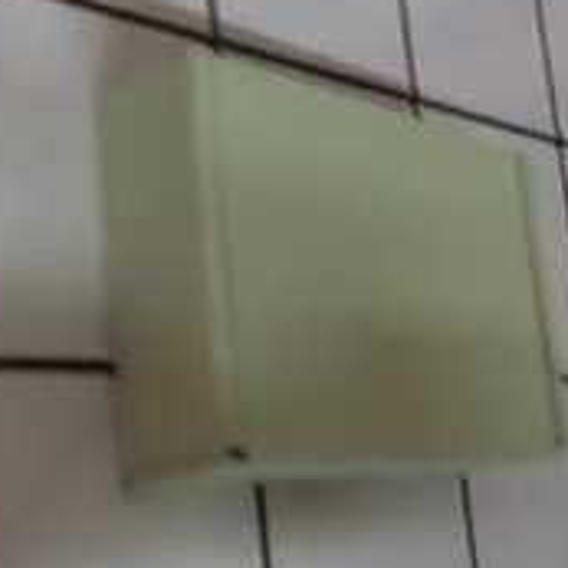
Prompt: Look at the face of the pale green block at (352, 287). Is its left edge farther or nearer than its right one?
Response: nearer

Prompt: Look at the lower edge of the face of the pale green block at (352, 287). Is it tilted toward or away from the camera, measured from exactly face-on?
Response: toward

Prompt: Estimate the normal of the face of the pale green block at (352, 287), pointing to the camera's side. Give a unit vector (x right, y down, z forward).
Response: [0.72, -0.22, -0.66]

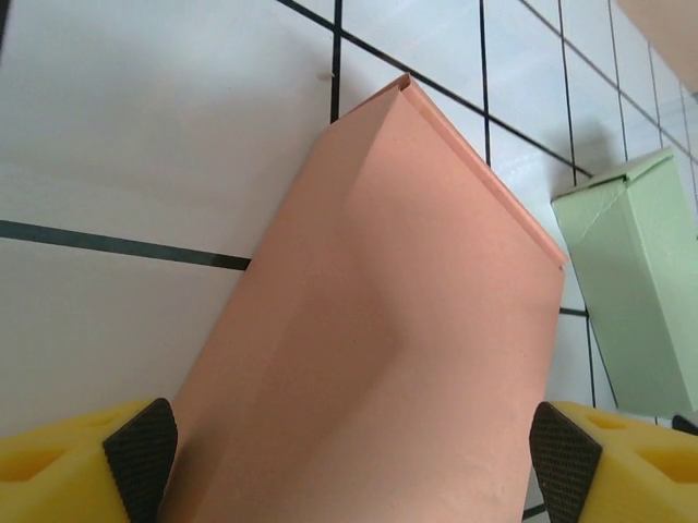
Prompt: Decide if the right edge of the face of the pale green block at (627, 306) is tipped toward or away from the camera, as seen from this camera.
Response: toward

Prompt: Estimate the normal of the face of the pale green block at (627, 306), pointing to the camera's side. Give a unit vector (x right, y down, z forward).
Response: [-0.70, 0.38, -0.60]

